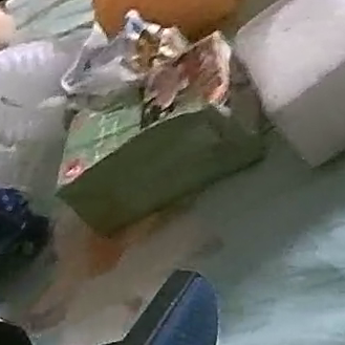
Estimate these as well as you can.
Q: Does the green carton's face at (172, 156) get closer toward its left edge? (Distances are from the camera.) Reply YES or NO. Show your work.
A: Normal (right, down, forward): [-0.16, 0.61, -0.78]
Result: NO
